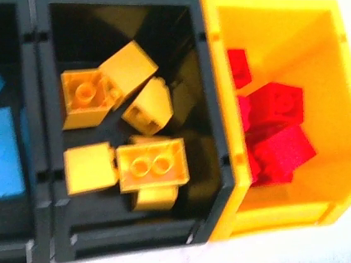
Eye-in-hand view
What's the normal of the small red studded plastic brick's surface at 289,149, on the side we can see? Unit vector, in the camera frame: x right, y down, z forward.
x=0.43, y=-0.31, z=-0.84
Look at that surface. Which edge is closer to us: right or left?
The left edge
